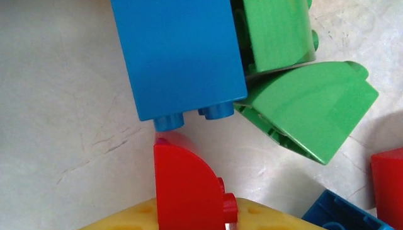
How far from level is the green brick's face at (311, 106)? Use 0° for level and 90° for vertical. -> 1°.
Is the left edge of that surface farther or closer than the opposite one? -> Closer.
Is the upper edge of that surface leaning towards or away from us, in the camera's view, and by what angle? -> Towards by 5°.
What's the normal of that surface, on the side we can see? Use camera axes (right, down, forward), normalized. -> [0.14, 0.10, -0.98]
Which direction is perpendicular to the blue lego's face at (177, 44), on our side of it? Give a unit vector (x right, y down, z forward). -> [0.14, 0.10, -0.99]
